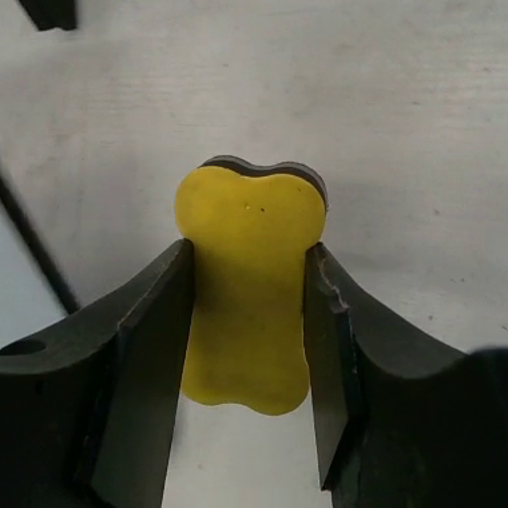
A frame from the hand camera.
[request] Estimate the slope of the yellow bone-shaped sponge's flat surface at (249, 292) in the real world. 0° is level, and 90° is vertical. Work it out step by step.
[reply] Normal (right, down, forward): x=-0.11, y=0.38, z=-0.92
Up: x=-0.45, y=0.19, z=-0.87
Result: 23°
